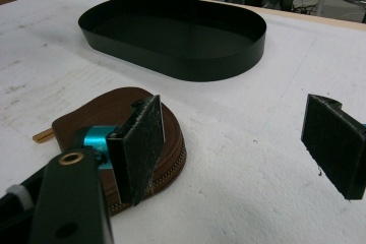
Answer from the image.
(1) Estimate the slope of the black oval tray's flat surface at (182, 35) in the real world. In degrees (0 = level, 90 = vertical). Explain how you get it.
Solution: Normal (right, down, forward): x=-0.18, y=-0.67, z=-0.72
Up: x=-0.16, y=-0.69, z=-0.71
Result: 2 deg
